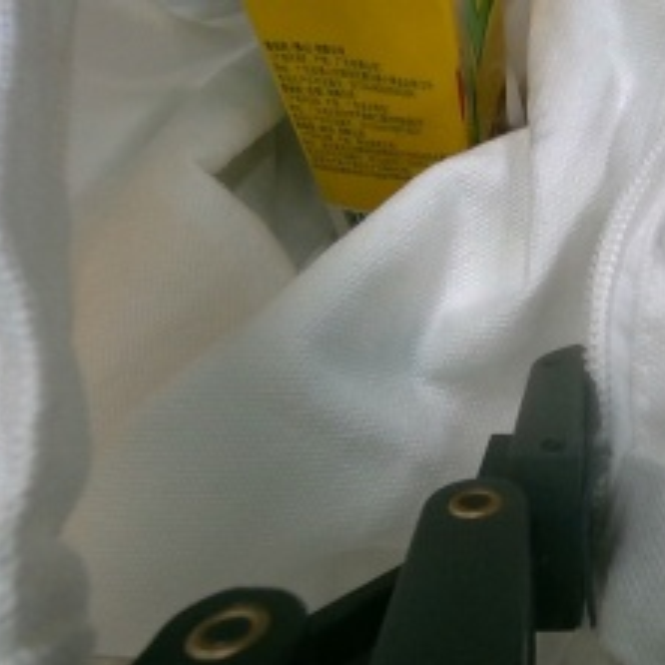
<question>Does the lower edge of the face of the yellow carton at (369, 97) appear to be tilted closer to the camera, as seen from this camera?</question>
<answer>nope</answer>
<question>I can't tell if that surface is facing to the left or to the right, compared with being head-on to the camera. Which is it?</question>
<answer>left</answer>
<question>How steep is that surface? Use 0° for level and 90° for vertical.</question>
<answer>89 degrees</answer>
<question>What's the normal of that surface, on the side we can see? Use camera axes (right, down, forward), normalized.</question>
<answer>x=-0.27, y=0.83, z=-0.49</answer>
